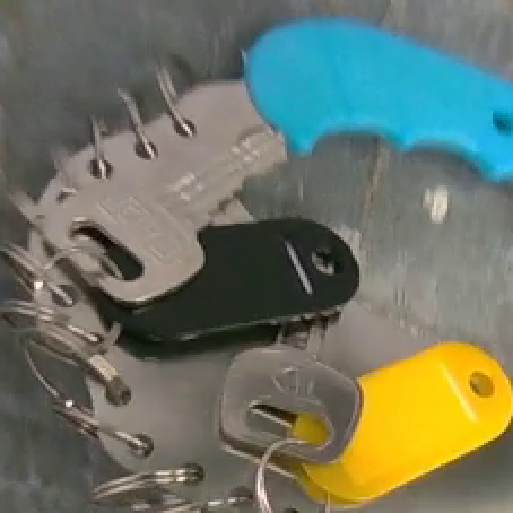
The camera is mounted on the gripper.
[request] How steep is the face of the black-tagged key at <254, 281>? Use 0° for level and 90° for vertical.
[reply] 23°
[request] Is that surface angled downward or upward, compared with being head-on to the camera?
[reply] upward
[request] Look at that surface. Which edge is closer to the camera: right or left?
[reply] the left edge
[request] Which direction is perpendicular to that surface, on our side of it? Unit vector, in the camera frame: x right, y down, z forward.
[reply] [0.29, -0.50, -0.82]
